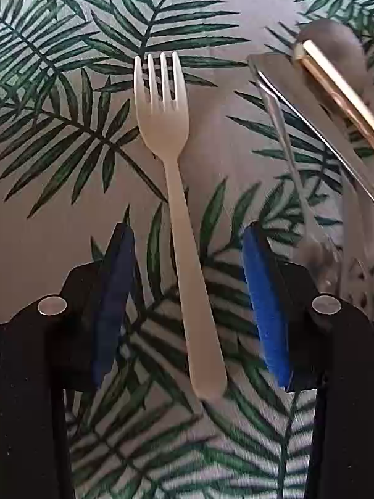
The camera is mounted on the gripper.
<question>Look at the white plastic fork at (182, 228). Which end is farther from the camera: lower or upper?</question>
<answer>Upper.</answer>
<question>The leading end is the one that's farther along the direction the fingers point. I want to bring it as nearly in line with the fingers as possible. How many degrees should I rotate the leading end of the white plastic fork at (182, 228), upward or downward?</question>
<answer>Turn it 44° down.</answer>
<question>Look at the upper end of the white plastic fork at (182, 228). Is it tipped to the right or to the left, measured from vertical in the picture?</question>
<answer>Left.</answer>
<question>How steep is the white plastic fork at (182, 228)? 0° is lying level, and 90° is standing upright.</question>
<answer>3°.</answer>
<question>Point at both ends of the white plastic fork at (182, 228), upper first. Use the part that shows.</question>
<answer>(155, 53) and (212, 400)</answer>
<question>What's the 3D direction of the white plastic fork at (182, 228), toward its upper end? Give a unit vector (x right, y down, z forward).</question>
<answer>x=-0.16, y=-0.96, z=0.24</answer>
